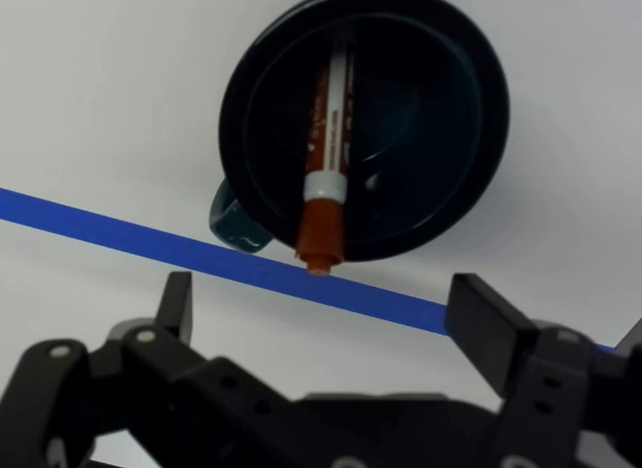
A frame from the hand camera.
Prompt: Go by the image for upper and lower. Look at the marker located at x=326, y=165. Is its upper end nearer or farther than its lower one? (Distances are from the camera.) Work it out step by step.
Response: Ends: upper x=338, y=46; lower x=316, y=275
Axis, lower to upper (right, down, forward): (0.09, -0.94, 0.34)
Result: farther

